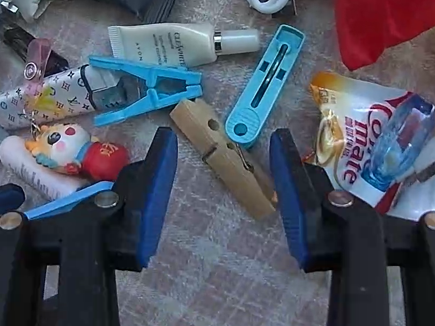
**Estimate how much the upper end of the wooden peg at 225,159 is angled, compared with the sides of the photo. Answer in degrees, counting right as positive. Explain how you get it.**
Ends: upper 181,100; lower 270,216
Result: -37

